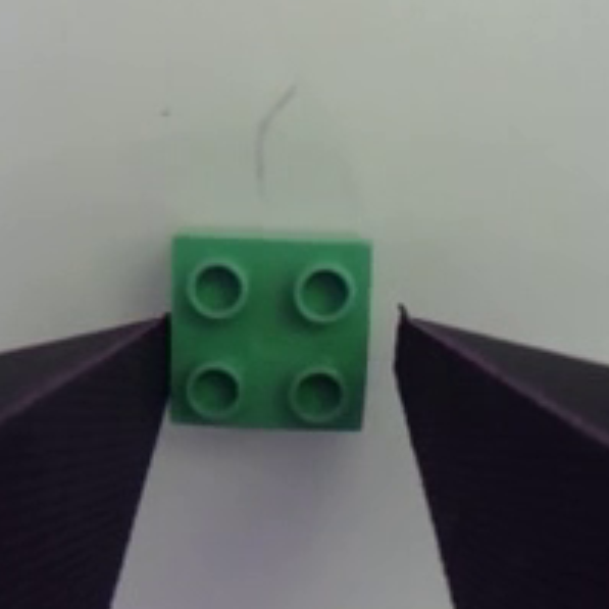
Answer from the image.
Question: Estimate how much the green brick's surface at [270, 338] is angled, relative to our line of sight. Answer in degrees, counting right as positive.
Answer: -3

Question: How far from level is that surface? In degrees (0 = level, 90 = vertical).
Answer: 4°

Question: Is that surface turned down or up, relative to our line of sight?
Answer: Down

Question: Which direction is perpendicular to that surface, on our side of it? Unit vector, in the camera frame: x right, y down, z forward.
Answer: x=-0.01, y=0.25, z=-0.97

